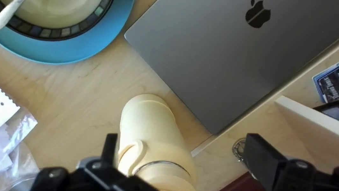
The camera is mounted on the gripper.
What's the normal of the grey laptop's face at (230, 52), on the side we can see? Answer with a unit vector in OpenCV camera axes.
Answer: x=0.16, y=0.28, z=-0.95
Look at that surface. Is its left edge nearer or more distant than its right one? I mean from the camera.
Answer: nearer
